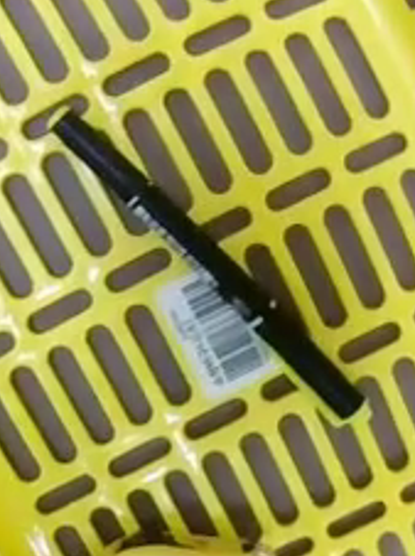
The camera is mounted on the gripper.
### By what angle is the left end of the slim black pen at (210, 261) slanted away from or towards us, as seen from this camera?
towards by 7°

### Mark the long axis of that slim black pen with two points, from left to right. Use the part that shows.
(58, 118) and (356, 412)

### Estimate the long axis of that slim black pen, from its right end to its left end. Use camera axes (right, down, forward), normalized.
x=-0.70, y=-0.70, z=-0.13

